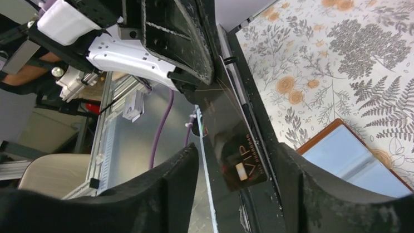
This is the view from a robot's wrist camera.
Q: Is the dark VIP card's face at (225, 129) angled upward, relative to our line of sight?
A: No
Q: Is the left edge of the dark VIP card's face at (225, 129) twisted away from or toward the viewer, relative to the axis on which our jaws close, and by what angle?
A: 43° away
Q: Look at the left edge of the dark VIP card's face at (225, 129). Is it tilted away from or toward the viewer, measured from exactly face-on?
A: Away
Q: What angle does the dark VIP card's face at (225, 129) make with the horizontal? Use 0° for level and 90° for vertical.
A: 32°
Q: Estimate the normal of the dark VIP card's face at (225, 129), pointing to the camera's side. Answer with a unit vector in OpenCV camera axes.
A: (-0.78, 0.07, -0.62)
